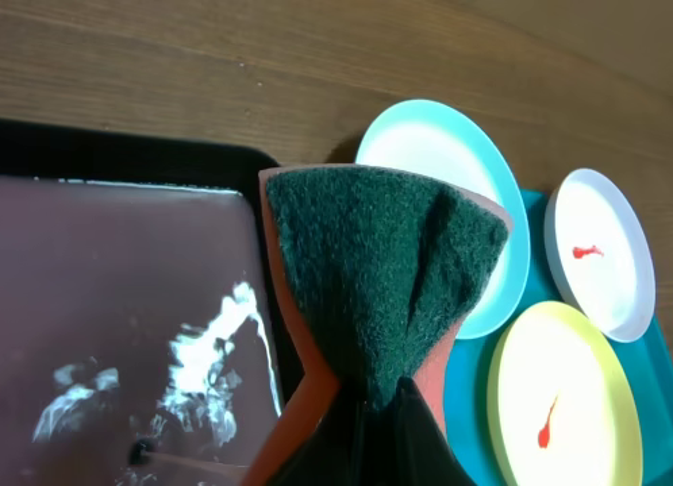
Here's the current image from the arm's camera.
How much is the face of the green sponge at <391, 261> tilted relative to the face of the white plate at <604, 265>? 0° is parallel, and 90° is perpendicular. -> 32°.
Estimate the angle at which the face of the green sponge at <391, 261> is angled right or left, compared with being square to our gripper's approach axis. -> 6° right.
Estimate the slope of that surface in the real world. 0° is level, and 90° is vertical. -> 36°.
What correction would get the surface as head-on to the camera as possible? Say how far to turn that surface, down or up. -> Turn it 5° up.
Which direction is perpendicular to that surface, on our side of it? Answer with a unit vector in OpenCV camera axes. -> x=0.02, y=0.04, z=-1.00
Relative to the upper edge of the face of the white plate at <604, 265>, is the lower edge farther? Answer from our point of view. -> Nope.
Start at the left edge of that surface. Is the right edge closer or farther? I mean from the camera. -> Farther.
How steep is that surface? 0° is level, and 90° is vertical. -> 5°.
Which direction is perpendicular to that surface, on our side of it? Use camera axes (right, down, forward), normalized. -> x=0.46, y=-0.25, z=-0.85
